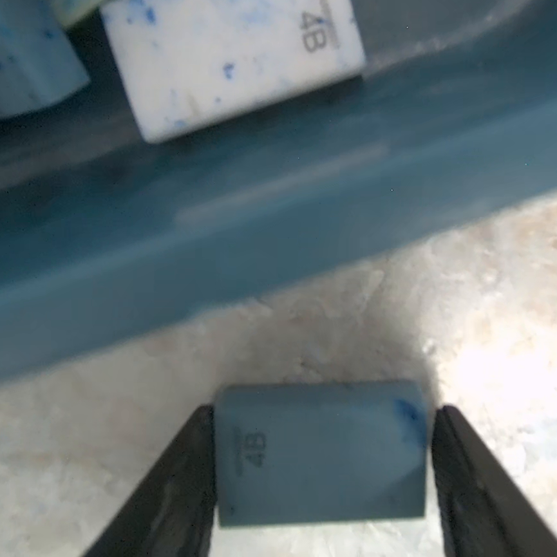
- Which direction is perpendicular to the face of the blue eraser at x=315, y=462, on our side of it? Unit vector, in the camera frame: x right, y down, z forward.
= [-0.09, 0.22, -0.97]
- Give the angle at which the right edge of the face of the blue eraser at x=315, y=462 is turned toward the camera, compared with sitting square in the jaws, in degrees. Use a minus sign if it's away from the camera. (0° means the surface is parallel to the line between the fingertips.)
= -2
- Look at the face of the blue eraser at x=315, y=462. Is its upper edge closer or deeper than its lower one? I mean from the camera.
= closer
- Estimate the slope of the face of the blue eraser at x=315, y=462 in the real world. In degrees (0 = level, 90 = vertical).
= 6°
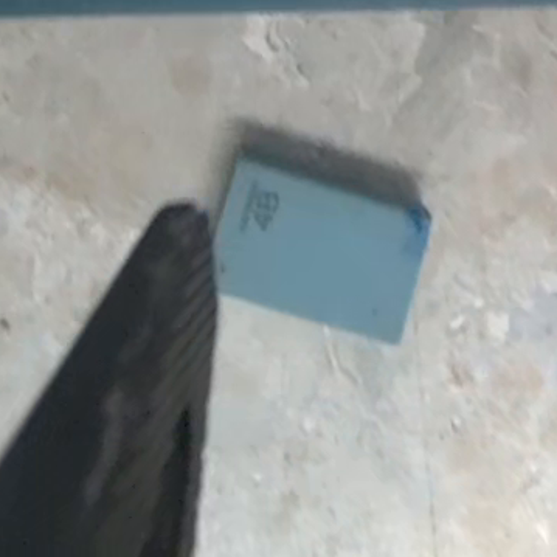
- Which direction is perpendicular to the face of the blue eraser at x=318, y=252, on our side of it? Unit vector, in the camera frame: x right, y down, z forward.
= [0.08, 0.35, -0.93]
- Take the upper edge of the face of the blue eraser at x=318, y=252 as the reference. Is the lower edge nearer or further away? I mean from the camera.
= further away
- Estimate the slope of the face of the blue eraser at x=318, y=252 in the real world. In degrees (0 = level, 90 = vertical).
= 2°
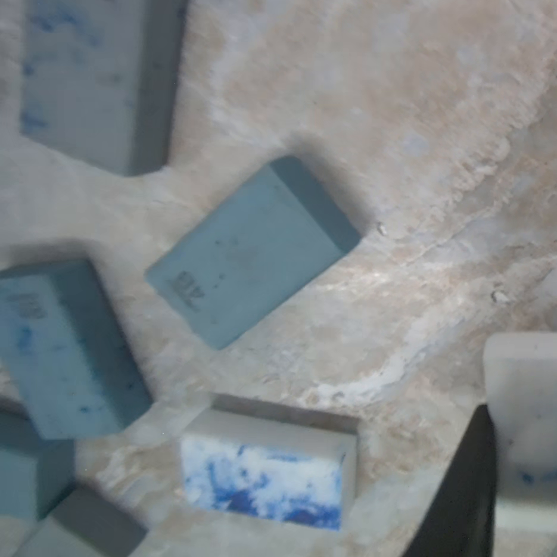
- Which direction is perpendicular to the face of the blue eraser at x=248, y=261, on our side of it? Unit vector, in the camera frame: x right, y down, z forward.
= [-0.54, 0.42, -0.73]
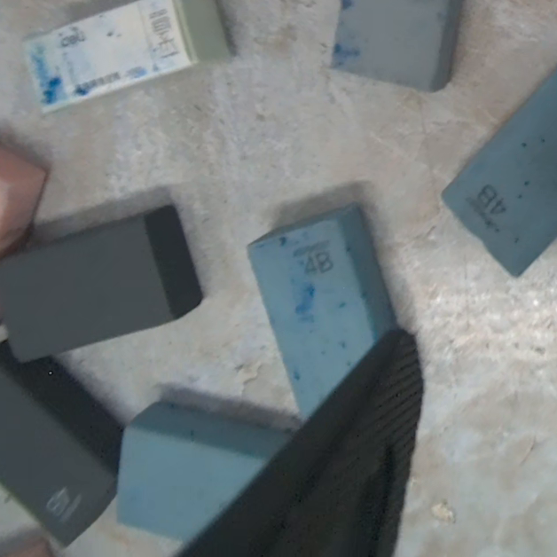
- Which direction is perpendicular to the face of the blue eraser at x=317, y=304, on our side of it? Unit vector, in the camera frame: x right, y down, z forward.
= [-0.55, 0.37, -0.75]
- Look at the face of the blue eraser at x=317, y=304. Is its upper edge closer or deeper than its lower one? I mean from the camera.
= closer
